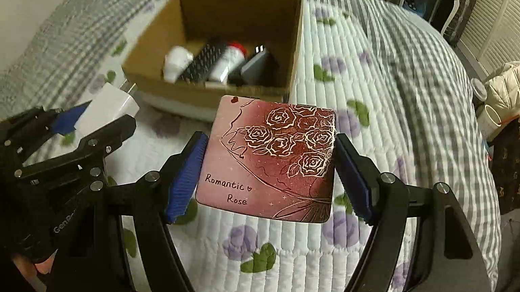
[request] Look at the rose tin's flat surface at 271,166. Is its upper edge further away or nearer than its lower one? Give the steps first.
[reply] Normal (right, down, forward): [-0.06, -0.28, -0.96]
Result: further away
